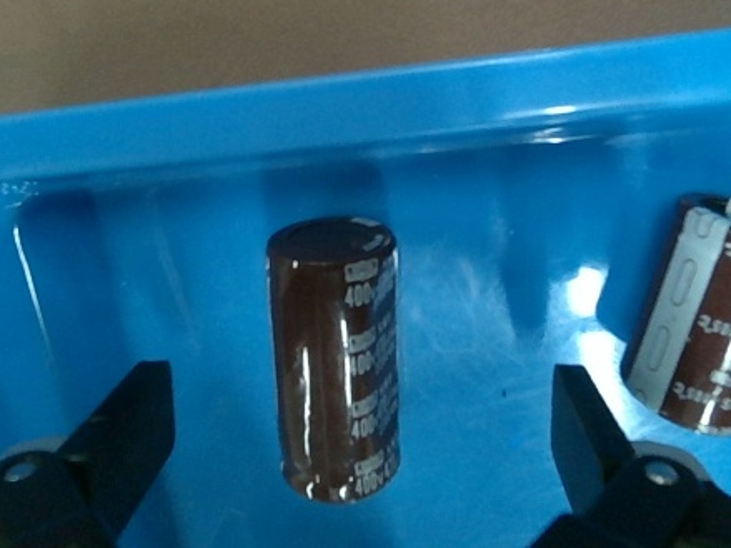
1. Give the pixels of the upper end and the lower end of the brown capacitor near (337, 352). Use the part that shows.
(331, 218) and (345, 501)
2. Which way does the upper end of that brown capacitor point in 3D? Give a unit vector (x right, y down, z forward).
x=-0.04, y=-0.93, z=-0.37
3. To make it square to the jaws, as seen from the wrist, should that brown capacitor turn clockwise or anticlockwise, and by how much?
0 degrees
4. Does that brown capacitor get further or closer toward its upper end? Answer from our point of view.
Closer
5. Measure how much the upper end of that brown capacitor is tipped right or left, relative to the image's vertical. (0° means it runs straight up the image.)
3 degrees left
